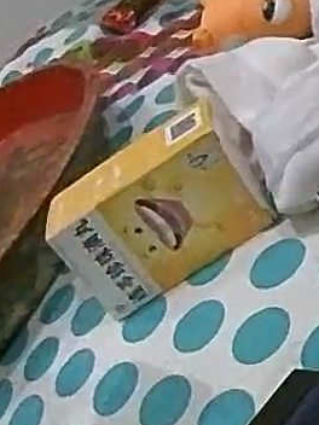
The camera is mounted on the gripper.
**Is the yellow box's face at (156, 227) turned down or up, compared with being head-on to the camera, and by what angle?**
32 deg down

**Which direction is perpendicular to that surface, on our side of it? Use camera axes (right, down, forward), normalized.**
x=0.02, y=0.52, z=-0.86

